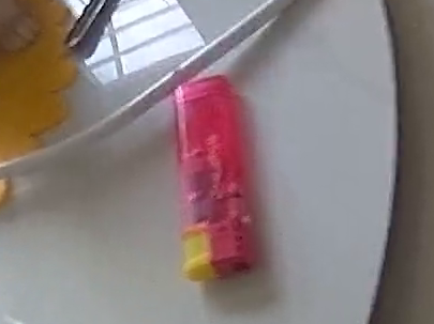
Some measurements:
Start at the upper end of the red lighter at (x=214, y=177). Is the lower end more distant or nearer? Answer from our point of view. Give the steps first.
Ends: lower (x=222, y=279); upper (x=204, y=76)
Axis, upper to lower (right, down, forward): (0.06, 0.78, -0.62)
Result: nearer
